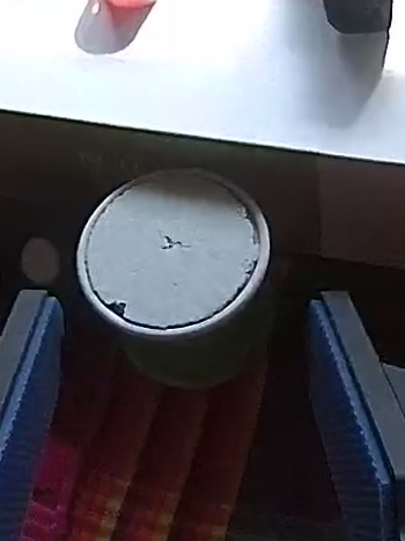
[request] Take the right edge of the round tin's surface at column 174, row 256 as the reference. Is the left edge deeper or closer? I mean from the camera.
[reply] deeper
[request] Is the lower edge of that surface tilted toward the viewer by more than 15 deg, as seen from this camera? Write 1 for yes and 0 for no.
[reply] 1
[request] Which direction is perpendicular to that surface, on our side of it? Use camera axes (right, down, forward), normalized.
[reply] (-0.12, -0.44, -0.89)
